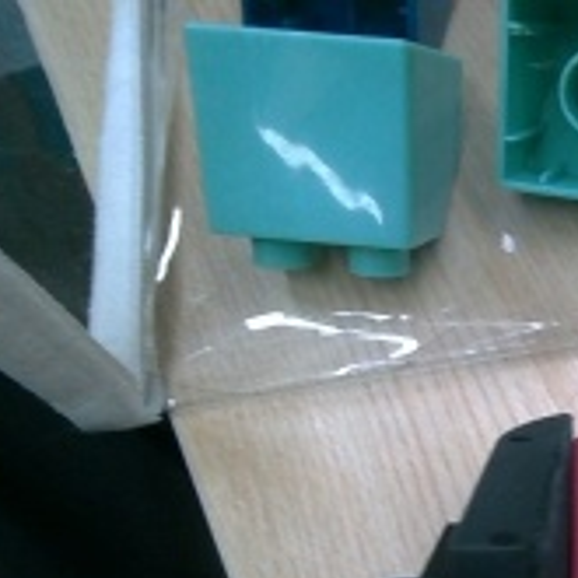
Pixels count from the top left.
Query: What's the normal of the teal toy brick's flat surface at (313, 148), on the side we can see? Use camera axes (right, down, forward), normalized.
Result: [-0.43, 0.23, -0.87]
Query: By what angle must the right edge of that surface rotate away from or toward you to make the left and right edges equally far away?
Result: Turn it 24 degrees away from me.
